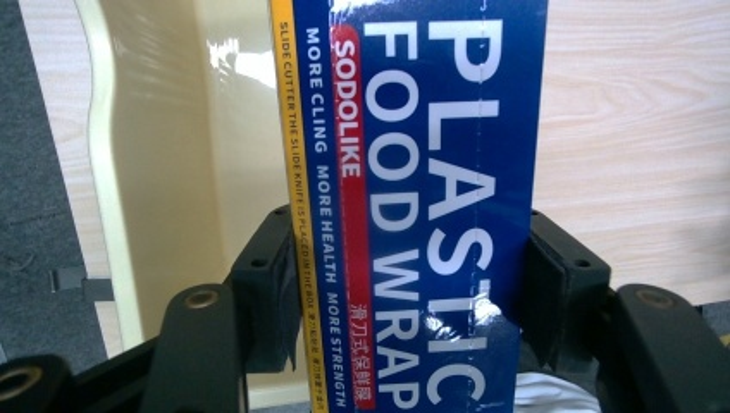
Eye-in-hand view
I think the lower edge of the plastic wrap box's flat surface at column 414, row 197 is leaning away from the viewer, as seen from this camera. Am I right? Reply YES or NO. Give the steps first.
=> Normal (right, down, forward): (0.03, 0.25, -0.97)
Result: YES
